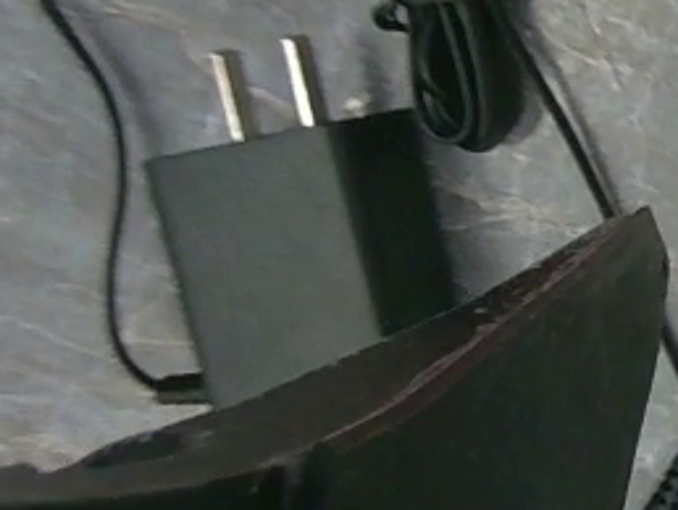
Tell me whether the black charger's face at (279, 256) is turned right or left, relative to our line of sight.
Left
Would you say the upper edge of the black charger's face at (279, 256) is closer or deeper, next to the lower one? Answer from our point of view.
Closer
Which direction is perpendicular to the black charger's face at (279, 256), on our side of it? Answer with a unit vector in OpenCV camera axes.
[-0.46, 0.20, -0.86]
